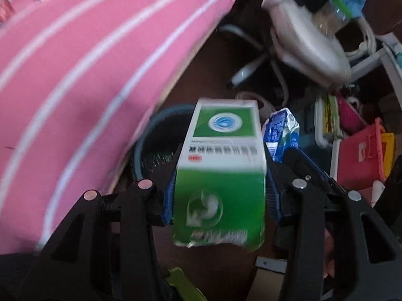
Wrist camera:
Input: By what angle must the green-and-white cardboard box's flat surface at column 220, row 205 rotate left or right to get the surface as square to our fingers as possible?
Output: turn it left by 3 deg
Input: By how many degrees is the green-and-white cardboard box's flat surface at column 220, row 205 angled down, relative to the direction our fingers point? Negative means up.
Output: -40
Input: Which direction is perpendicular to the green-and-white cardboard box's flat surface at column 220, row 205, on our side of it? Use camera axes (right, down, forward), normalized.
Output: [-0.05, -0.17, -0.98]
